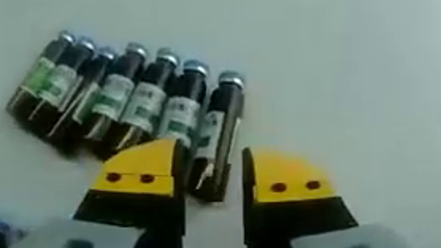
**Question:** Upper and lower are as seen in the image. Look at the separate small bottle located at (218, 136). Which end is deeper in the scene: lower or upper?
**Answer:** the upper end

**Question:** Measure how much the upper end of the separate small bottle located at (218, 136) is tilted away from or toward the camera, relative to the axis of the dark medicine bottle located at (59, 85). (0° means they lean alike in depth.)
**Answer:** away from the camera by 1 degree

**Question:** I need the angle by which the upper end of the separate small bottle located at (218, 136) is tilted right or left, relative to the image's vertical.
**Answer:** right by 13 degrees

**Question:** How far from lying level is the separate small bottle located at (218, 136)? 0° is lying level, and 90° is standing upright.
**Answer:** 0 degrees

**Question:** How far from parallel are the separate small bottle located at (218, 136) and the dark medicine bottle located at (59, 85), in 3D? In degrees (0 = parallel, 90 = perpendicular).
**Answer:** 2 degrees

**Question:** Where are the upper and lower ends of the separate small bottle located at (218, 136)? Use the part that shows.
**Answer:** (232, 71) and (202, 200)

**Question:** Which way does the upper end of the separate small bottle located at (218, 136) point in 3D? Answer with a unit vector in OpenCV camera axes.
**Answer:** (0.20, -0.91, 0.37)

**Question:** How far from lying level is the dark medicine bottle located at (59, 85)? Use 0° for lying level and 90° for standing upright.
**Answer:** 1 degree

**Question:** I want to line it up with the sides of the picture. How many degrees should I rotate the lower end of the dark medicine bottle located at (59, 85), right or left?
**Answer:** turn it right by 28 degrees

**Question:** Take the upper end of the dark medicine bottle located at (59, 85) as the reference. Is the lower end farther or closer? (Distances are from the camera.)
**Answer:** closer

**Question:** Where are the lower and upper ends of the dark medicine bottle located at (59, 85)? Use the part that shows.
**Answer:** (34, 133) and (86, 37)

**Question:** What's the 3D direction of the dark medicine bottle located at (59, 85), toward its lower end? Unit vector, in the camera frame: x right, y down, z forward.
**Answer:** (-0.24, 0.90, -0.36)

